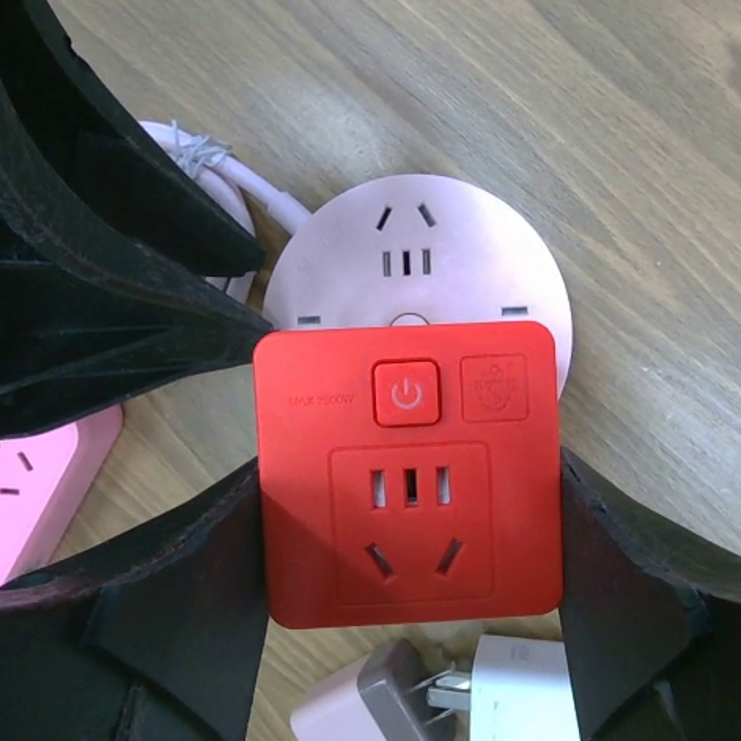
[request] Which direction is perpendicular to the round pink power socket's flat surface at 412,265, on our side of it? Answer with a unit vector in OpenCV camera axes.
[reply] [-0.30, 0.04, -0.95]
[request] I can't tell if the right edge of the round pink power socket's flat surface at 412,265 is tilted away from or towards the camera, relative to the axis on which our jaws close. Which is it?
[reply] Towards
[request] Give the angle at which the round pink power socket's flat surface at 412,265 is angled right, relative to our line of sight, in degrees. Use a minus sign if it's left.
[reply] -14
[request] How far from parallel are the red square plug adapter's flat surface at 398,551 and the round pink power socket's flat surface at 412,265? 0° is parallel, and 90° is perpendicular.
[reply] 13 degrees
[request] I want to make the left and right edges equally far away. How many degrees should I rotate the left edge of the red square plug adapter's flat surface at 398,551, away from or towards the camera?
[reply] Turn it towards the camera by 2 degrees
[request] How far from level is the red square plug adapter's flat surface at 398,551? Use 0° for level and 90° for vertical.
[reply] 13 degrees
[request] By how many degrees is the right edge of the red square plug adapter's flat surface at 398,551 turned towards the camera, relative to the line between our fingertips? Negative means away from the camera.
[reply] -2
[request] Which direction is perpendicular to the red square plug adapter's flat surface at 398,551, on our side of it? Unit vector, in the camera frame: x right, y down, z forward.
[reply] [-0.08, -0.02, -1.00]
